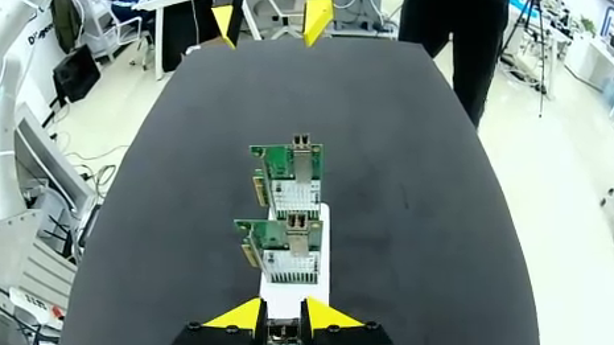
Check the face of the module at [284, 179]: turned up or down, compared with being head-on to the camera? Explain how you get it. Normal (right, down, forward): [-0.04, 0.73, -0.69]
Result: down
